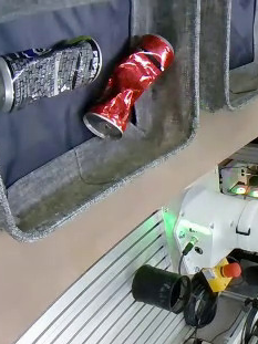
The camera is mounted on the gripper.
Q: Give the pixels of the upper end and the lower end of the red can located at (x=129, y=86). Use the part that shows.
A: (x=165, y=39) and (x=96, y=135)
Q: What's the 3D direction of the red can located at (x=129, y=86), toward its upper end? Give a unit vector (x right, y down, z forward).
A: [0.46, -0.83, 0.31]
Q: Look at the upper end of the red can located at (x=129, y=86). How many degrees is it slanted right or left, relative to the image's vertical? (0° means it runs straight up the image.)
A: 35° right.
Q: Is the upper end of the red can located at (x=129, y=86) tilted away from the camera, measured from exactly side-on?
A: Yes.
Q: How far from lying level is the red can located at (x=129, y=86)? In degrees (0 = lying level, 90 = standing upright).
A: 1°.
